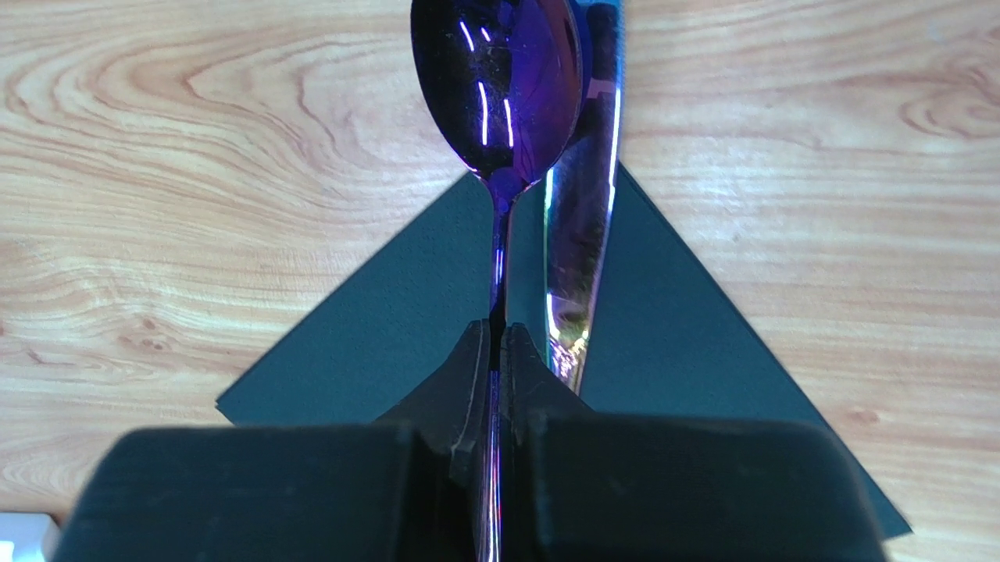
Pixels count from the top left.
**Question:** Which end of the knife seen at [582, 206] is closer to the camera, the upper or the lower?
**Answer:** Upper

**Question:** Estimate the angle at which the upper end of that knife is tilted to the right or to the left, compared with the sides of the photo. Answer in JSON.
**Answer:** {"direction": "right", "degrees": 8}

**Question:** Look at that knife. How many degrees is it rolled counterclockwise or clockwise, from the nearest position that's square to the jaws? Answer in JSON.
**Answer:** {"direction": "CW", "degrees": 4}

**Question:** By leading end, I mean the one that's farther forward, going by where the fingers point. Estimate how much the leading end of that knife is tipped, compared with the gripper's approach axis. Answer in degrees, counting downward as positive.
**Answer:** -67

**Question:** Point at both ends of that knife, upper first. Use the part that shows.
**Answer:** [612, 0] and [555, 390]

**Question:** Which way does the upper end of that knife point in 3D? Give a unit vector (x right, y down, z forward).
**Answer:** [0.06, -0.88, -0.47]

